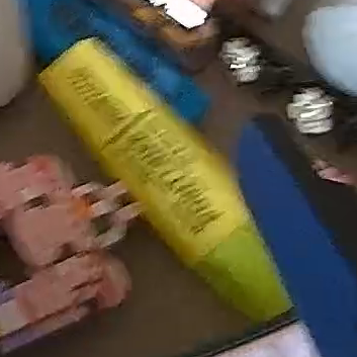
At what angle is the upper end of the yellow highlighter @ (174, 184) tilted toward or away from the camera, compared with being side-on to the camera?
Away from the camera by 7 degrees.

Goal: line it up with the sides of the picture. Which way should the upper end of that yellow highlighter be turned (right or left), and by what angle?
Turn it right by 39 degrees.

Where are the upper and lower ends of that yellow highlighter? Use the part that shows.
(66, 51) and (281, 315)

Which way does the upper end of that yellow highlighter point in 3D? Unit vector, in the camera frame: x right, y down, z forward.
(-0.63, -0.77, 0.12)

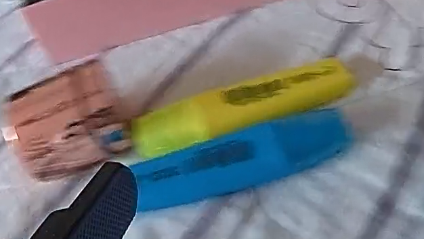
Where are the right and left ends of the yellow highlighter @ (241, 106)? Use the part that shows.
(352, 69) and (130, 140)

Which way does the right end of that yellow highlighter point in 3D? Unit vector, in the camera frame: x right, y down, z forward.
(0.95, -0.30, 0.06)

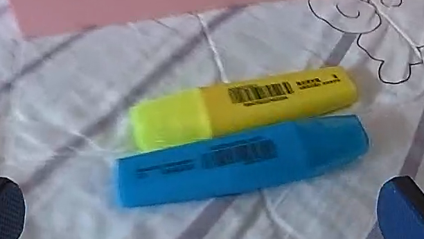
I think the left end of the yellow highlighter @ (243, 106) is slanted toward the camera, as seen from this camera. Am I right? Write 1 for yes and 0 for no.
1

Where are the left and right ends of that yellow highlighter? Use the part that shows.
(132, 128) and (354, 81)

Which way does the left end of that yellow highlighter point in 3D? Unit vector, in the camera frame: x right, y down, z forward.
(-0.95, 0.20, -0.23)

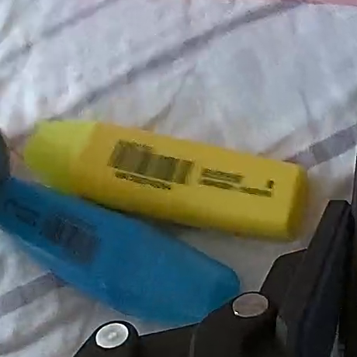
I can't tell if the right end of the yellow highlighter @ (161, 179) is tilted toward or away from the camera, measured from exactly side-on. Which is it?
Toward the camera.

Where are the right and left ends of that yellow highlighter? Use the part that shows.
(303, 207) and (25, 142)

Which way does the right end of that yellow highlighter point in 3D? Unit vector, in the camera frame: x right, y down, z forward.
(0.86, 0.16, -0.49)

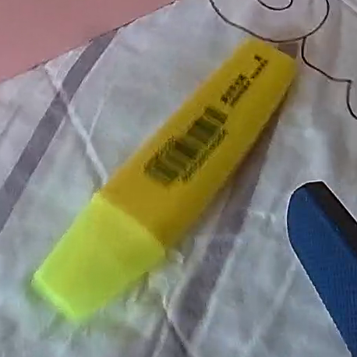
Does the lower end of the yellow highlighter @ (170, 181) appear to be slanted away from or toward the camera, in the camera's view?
Toward the camera.

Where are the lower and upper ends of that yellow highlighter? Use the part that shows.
(52, 305) and (279, 47)

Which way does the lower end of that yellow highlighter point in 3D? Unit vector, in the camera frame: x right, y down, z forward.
(-0.62, 0.71, -0.33)

